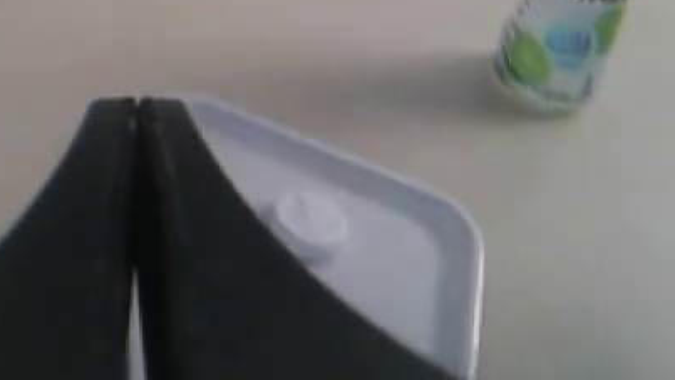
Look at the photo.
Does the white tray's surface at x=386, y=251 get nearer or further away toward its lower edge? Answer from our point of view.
nearer
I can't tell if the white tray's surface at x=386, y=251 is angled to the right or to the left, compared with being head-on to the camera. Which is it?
right
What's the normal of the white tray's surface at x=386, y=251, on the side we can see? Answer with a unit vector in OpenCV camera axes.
x=0.24, y=-0.69, z=-0.68
